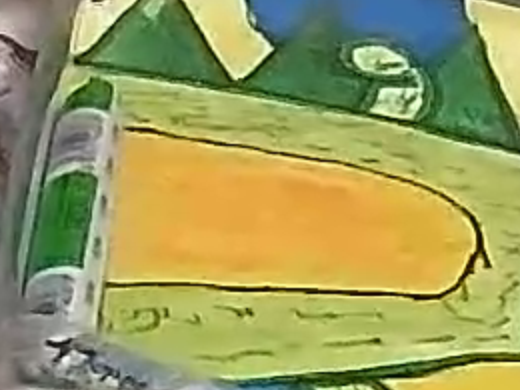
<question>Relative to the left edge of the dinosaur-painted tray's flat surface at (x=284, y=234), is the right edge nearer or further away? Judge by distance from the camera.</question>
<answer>further away</answer>
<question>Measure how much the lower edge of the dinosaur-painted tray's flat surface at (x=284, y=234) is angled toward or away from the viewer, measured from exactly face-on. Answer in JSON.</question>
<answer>{"direction": "toward", "degrees": 57}</answer>
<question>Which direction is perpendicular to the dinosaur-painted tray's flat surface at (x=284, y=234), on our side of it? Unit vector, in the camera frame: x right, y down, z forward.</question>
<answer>(0.19, -0.84, -0.51)</answer>
